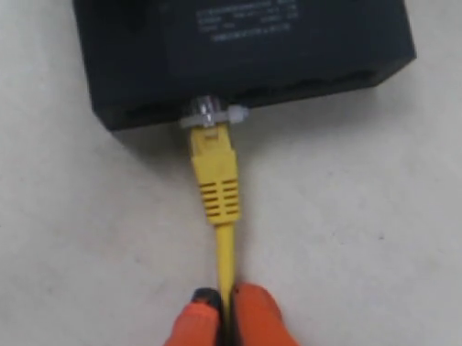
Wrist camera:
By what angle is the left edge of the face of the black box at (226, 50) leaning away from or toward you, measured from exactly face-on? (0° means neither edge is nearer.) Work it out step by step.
Normal (right, down, forward): x=0.13, y=-0.10, z=-0.99
Result: 7° toward
